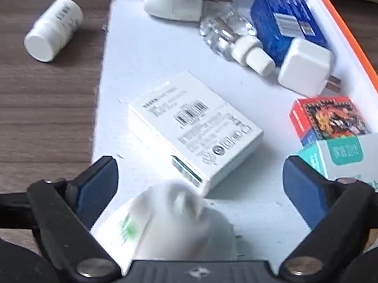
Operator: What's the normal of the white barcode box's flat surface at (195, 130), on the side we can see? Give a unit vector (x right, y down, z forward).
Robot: [0.14, -0.56, -0.81]
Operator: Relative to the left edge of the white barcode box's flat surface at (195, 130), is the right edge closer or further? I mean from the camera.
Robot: Further.
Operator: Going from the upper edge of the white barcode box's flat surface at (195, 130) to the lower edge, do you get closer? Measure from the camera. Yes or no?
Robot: Yes.
